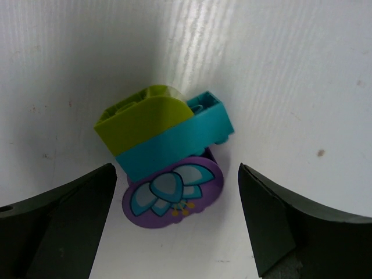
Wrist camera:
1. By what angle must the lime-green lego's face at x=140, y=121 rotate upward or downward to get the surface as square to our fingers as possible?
turn it down by 30°
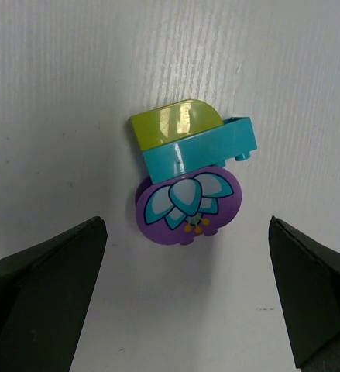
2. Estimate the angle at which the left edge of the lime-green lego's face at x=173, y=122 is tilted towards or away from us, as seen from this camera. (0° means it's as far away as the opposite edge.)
towards by 6°
